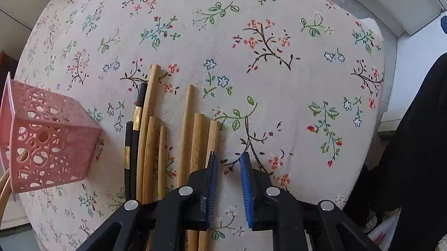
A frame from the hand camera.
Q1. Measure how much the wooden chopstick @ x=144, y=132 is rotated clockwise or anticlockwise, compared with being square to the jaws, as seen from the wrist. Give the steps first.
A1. Ends: upper x=157, y=64; lower x=138, y=201
Axis, lower to upper (right, down, forward): (0.13, -0.99, 0.08)
Fingers: (0.02, -0.32, 0.95)
Result: clockwise by 8 degrees

